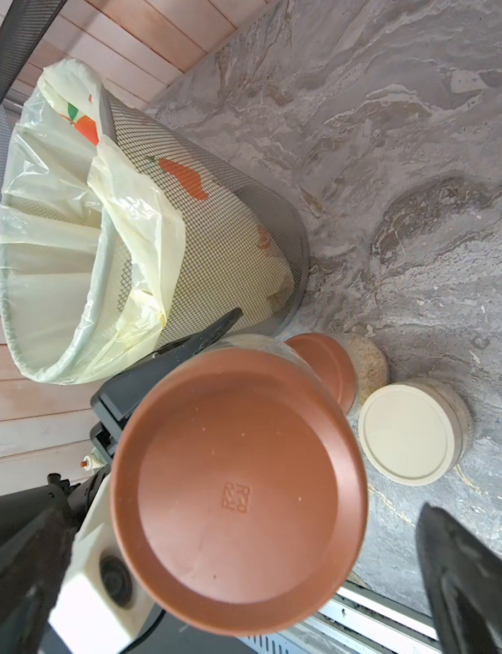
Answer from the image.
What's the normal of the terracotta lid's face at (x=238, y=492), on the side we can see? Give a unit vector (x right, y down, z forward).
(-0.02, 0.03, -1.00)
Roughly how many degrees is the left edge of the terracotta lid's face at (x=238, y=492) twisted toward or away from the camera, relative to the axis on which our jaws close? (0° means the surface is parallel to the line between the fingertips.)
2° away.
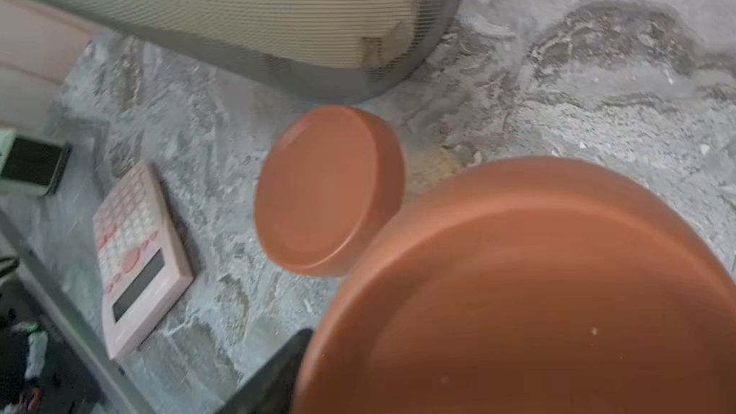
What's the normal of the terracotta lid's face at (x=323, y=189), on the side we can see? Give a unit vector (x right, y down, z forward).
(-0.61, -0.17, -0.77)
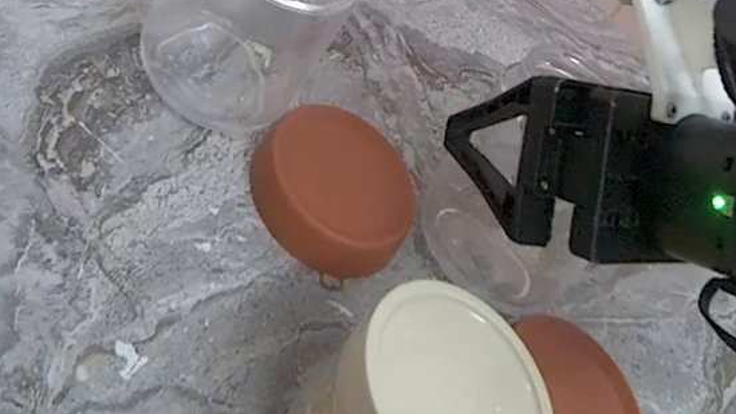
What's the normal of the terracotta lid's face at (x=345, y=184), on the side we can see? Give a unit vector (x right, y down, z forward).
(0.52, -0.56, -0.64)
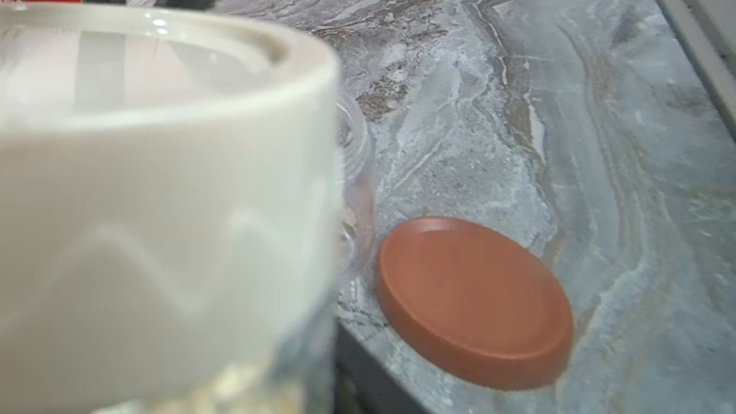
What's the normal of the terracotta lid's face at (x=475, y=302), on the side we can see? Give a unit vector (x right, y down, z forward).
(0.02, -0.63, -0.78)
